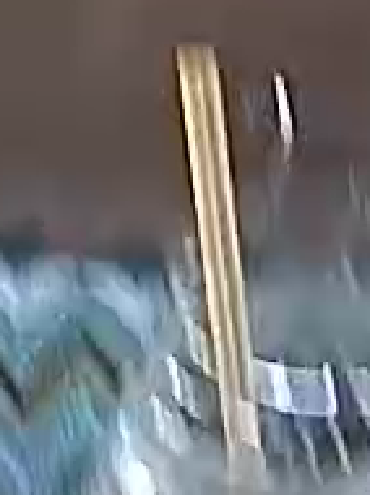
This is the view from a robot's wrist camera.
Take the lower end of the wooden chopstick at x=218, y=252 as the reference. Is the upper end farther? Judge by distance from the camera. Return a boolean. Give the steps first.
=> Ends: upper x=196, y=44; lower x=241, y=458
Axis, lower to upper (right, down, forward): x=-0.10, y=-0.93, z=-0.34
Result: false
